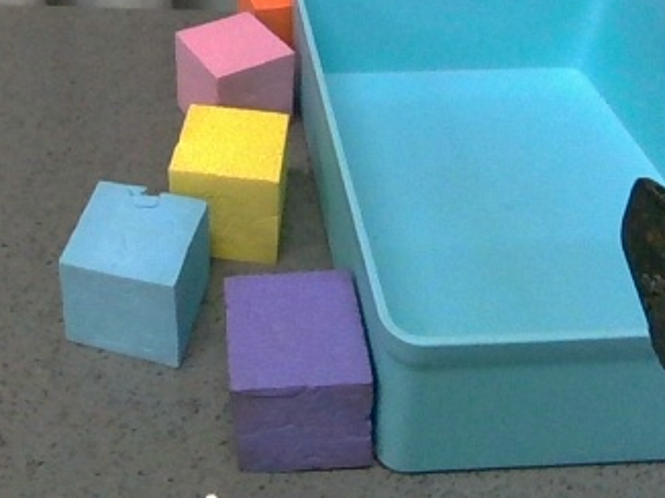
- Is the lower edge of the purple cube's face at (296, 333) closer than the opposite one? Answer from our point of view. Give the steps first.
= Normal (right, down, forward): (0.03, -0.70, -0.71)
Result: Yes
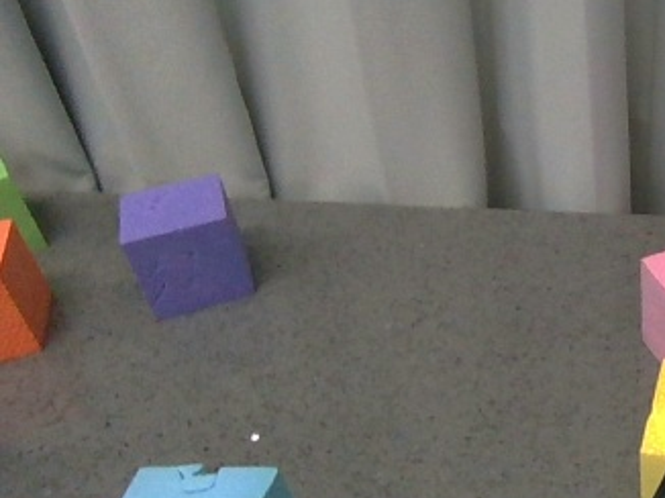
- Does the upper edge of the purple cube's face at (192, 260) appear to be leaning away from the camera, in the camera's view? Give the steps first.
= Normal (right, down, forward): (0.23, 0.51, -0.83)
Result: No
